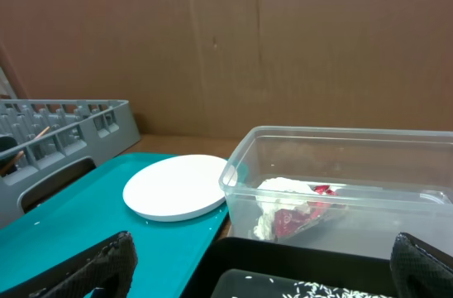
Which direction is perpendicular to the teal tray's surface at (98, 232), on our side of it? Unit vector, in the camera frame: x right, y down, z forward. (-0.11, -0.90, -0.42)
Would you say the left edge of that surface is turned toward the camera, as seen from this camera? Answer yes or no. no
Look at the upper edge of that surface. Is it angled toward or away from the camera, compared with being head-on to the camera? away from the camera
